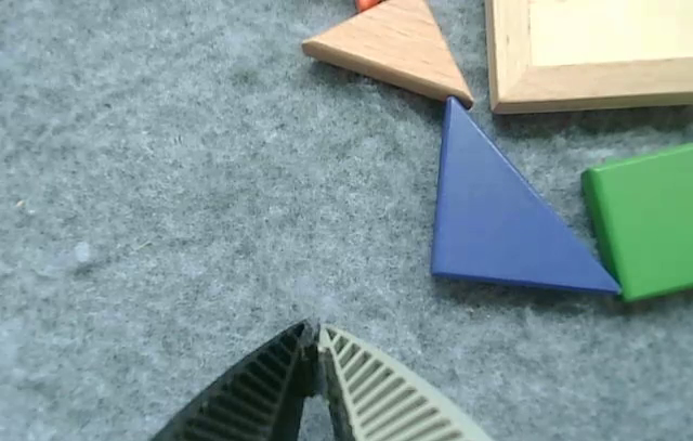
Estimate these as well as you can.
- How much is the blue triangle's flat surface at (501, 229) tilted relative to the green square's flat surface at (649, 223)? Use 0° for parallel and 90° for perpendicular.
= 4°.
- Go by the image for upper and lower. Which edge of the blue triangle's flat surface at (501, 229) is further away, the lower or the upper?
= Upper.
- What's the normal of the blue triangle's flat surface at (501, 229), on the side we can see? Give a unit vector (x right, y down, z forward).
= (-0.07, -0.17, -0.98)
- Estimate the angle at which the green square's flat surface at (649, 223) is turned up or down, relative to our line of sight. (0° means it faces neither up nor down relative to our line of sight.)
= Up by 8°.
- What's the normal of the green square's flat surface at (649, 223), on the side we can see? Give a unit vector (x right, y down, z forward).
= (-0.12, -0.15, -0.98)
